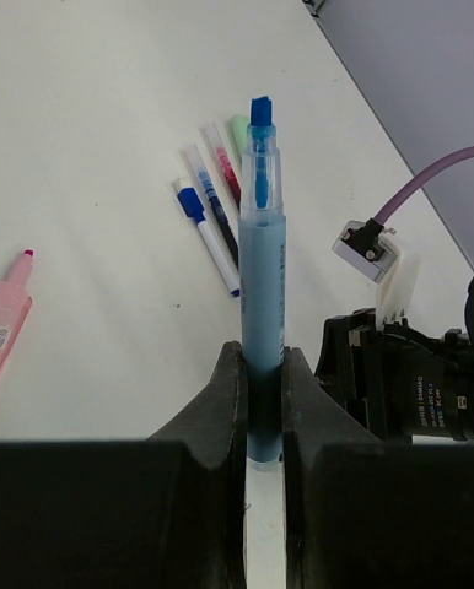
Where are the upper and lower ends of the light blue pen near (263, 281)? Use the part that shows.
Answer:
(260, 97) and (266, 461)
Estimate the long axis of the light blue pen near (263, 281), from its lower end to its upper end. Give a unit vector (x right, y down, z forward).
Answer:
[-0.04, -0.91, -0.42]
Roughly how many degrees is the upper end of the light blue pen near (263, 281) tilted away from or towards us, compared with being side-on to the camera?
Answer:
towards by 27 deg
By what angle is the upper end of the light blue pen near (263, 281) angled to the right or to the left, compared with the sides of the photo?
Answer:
left by 1 deg
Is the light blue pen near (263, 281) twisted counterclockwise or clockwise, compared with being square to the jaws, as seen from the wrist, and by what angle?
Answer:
CCW by 1 deg
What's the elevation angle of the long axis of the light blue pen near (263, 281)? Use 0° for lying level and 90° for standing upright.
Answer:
43 deg
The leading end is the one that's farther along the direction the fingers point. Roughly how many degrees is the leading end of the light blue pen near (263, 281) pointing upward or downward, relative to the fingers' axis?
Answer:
up by 66 deg
